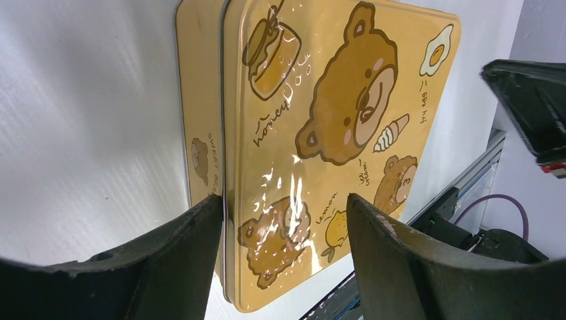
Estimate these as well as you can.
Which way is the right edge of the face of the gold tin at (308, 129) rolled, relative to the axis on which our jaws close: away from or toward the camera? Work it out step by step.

Normal (right, down, forward): [0.61, 0.39, -0.69]
Line between the fingertips: [1.00, -0.01, -0.01]
Result: away

